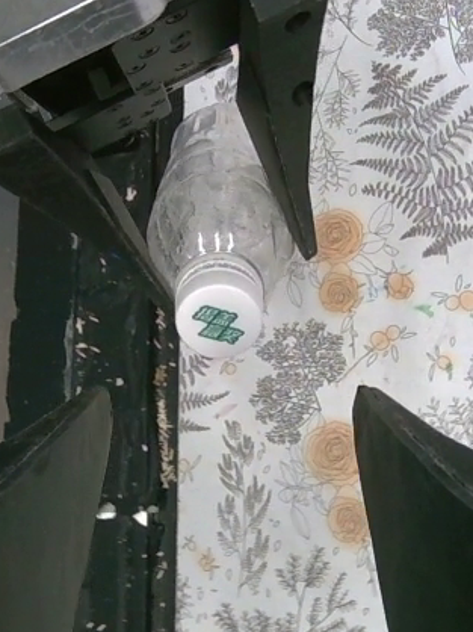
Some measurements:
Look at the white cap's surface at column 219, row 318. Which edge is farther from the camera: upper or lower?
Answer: Lower
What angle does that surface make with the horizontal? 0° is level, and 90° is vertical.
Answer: 46°
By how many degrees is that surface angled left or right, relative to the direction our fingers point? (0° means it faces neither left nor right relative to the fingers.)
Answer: Right by 2°
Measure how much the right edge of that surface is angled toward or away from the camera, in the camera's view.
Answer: 0°
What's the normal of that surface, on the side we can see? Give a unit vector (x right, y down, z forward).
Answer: x=0.02, y=0.48, z=-0.88
